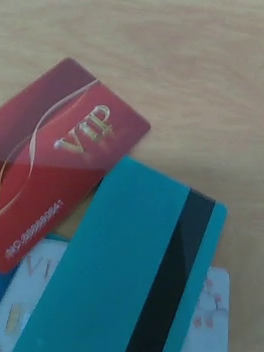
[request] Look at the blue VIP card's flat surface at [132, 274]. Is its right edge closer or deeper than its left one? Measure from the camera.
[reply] deeper
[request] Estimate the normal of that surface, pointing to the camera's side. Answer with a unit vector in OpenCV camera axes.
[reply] [0.16, -0.31, -0.94]
